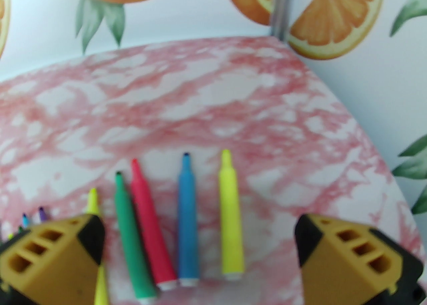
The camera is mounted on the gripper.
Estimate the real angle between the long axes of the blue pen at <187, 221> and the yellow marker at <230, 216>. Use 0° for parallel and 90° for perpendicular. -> 3°
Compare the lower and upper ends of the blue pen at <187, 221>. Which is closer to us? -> lower
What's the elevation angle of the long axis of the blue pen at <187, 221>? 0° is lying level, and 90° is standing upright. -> 1°
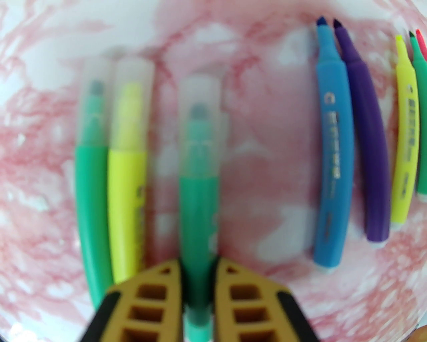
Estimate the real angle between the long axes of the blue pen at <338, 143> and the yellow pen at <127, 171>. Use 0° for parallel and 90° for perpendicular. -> 8°
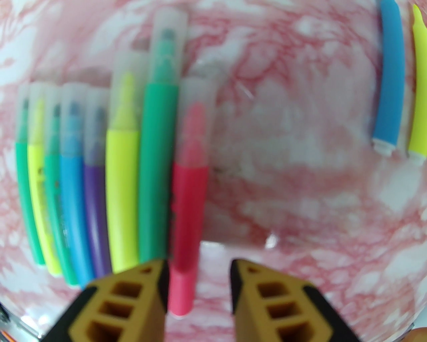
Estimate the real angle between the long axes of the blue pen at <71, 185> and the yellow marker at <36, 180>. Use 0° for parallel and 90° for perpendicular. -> 1°
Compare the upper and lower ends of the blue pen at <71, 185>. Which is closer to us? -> upper
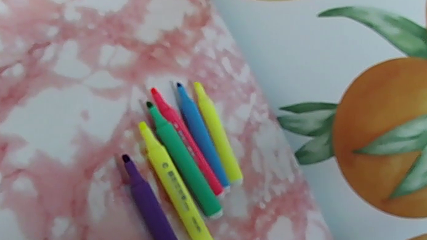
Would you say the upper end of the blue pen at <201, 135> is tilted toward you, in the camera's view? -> no
